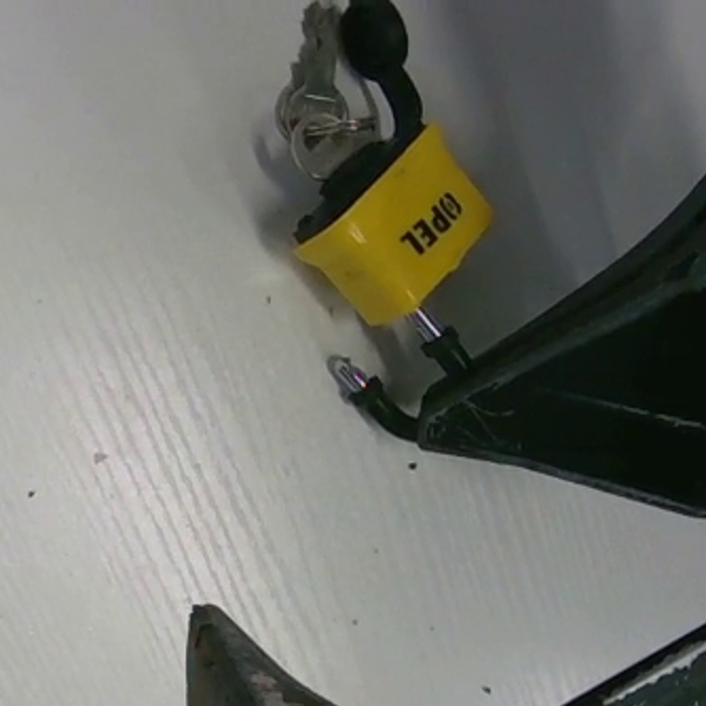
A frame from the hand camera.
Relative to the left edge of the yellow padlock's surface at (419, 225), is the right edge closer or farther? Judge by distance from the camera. farther
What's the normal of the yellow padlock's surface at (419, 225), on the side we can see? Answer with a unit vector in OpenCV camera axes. (0.62, -0.04, -0.78)
